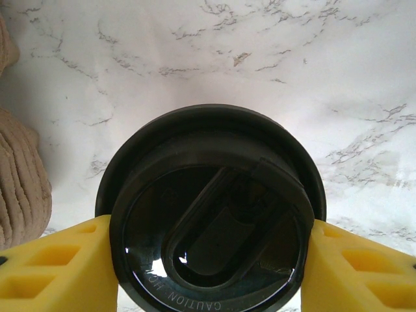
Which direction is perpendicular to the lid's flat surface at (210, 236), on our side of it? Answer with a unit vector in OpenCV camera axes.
(-0.02, 0.20, -0.98)

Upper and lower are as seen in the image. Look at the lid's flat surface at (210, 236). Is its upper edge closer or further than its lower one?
Closer

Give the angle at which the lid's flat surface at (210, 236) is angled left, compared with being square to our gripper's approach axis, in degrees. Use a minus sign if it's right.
1

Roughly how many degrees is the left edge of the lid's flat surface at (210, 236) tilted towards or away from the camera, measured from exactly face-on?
Away from the camera by 1°

